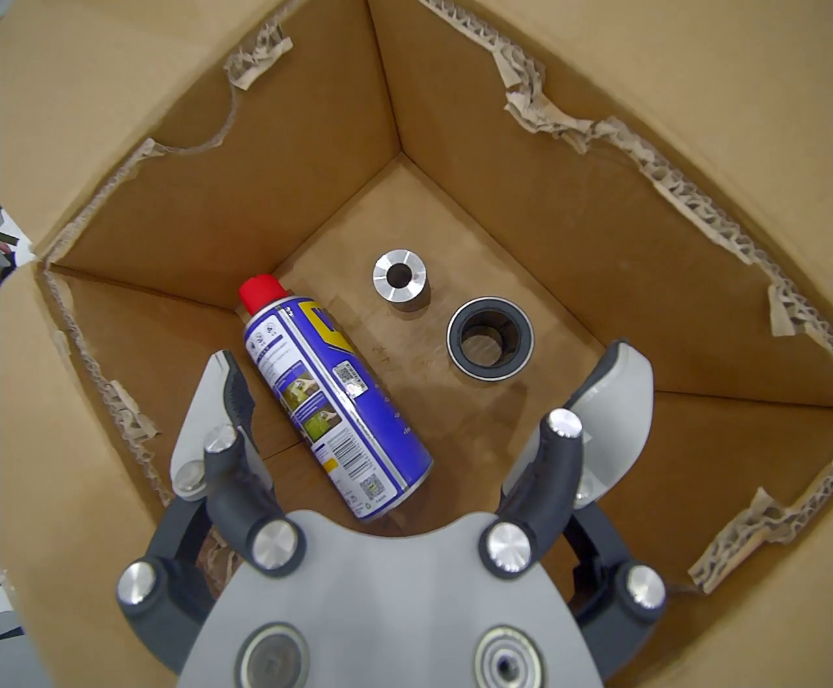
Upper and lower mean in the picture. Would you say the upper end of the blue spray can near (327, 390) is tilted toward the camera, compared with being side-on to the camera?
No

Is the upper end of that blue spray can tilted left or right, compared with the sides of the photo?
Left

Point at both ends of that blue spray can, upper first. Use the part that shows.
(253, 277) and (402, 502)

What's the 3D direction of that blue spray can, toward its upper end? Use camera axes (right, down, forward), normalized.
[-0.60, -0.79, 0.15]

